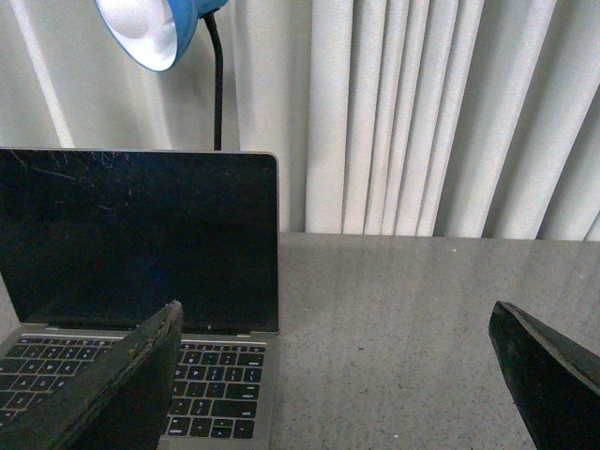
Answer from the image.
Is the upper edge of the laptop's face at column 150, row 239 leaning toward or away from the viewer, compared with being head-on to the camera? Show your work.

Normal (right, down, forward): x=-0.02, y=0.48, z=-0.88
Result: Toward.

